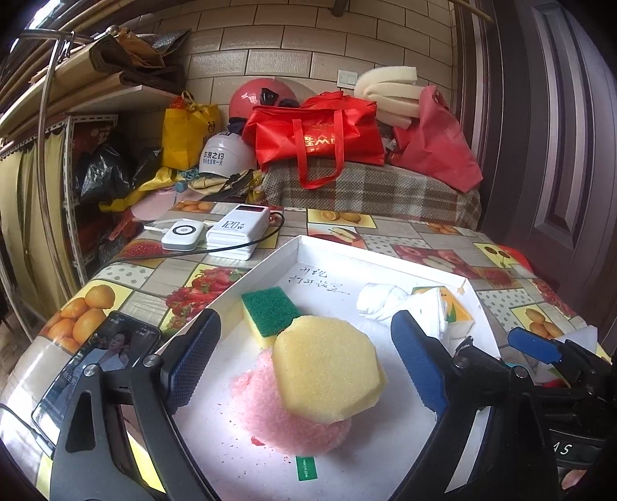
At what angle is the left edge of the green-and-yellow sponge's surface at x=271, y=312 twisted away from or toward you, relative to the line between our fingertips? 5° toward.
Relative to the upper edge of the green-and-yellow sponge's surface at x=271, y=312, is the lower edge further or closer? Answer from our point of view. Closer.
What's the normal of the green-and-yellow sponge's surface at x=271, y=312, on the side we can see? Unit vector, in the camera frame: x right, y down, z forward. x=0.11, y=-0.89, z=-0.45
